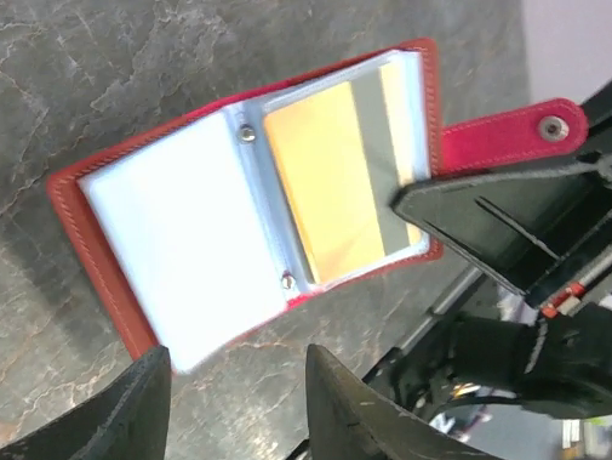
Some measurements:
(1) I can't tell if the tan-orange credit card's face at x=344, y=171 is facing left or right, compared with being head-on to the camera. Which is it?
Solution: right
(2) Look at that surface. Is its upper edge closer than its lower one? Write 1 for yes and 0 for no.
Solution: 1
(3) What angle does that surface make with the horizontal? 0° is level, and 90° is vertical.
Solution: 37 degrees
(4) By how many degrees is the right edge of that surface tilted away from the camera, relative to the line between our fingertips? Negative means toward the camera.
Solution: 13
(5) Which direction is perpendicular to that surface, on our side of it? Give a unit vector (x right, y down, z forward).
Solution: [0.33, 0.44, -0.84]
